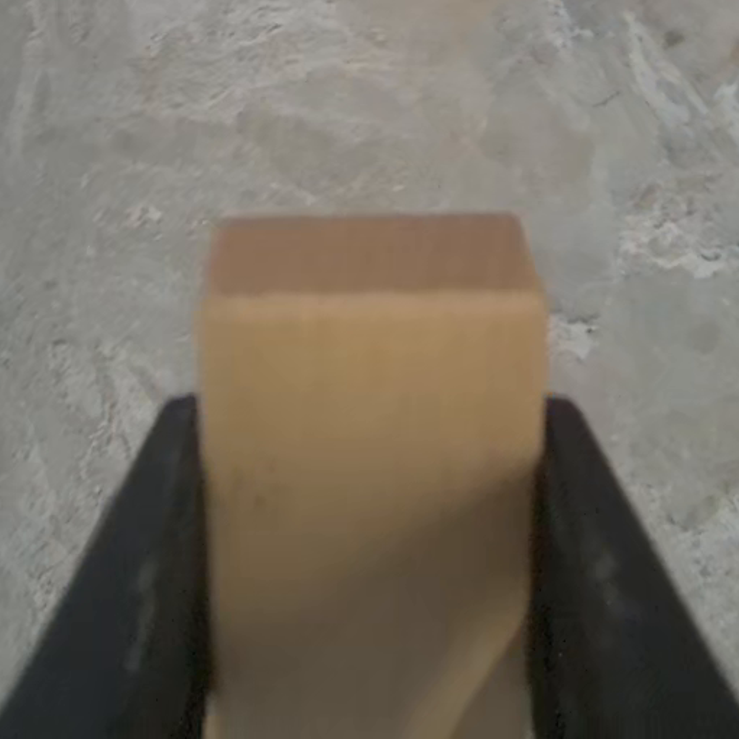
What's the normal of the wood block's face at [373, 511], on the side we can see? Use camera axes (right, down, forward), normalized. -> x=-0.06, y=0.52, z=-0.85
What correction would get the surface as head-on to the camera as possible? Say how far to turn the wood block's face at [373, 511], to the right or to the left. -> turn it 4 degrees to the right
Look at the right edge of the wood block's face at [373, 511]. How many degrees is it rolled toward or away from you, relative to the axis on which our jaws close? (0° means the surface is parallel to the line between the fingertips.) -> 3 degrees toward me
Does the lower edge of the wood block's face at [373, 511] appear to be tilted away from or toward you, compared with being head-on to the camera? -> away from me
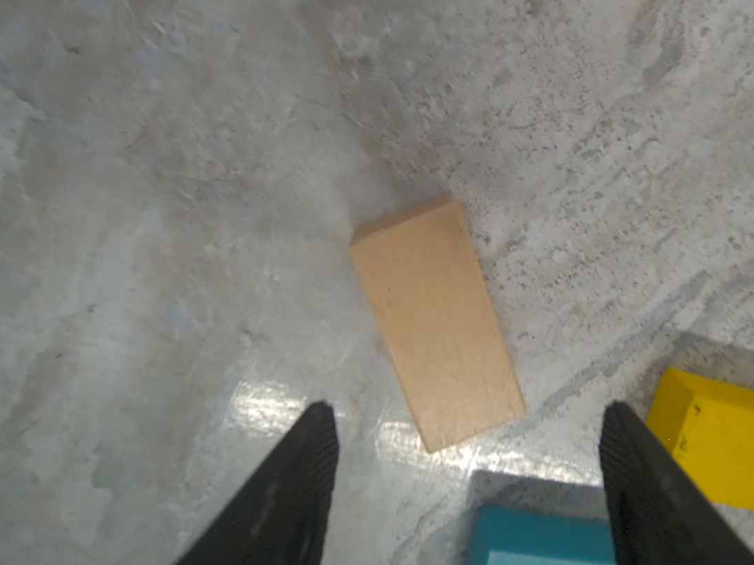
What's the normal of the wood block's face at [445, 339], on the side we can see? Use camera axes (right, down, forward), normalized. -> x=-0.08, y=0.37, z=-0.92
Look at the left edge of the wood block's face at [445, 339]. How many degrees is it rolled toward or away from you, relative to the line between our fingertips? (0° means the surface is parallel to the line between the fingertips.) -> 6 degrees toward me
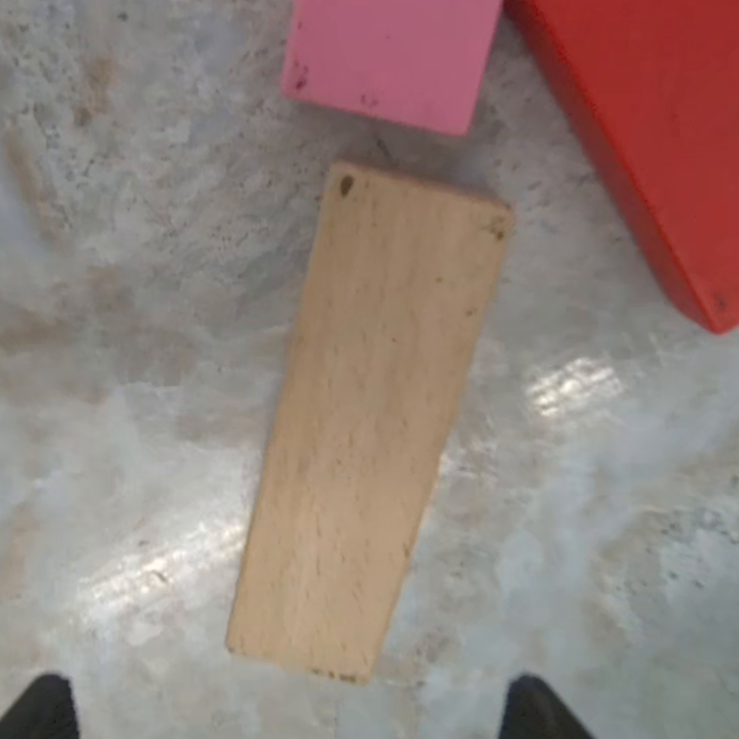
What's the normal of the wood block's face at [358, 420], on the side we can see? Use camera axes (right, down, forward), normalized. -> x=-0.01, y=0.35, z=-0.94
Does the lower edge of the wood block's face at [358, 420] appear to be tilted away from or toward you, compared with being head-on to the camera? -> away from me
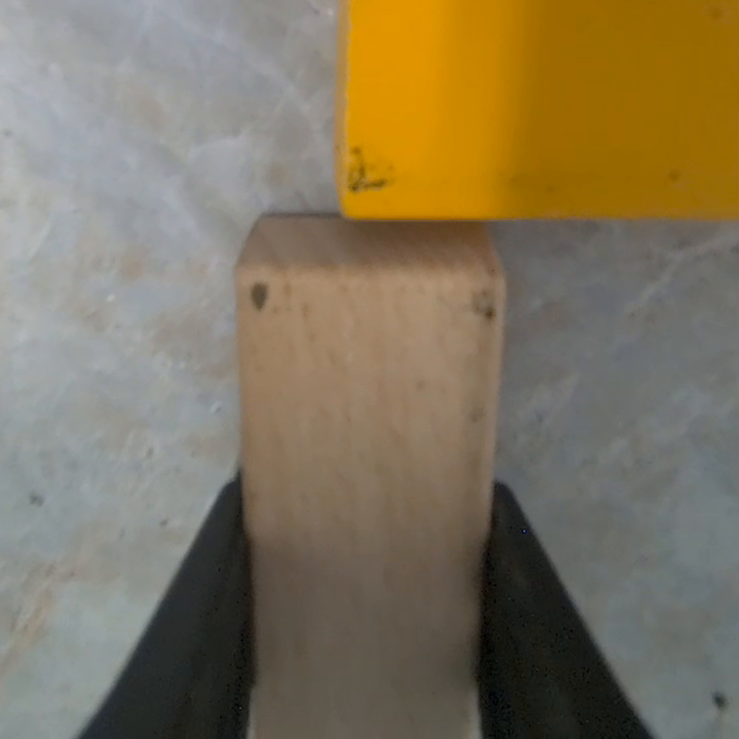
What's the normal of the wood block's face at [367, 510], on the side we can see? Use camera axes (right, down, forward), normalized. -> x=0.01, y=0.48, z=-0.87
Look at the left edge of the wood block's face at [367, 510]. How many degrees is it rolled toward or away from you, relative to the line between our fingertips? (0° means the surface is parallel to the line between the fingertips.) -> 1 degree toward me
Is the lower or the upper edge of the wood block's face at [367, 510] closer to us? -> the upper edge
